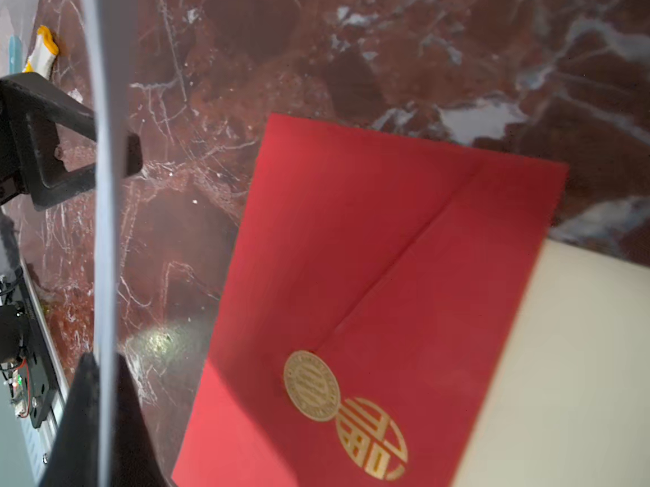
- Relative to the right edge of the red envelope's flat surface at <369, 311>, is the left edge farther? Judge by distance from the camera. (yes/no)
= yes
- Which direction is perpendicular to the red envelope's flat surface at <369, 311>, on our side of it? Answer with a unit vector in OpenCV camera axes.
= (-0.51, 0.01, -0.86)
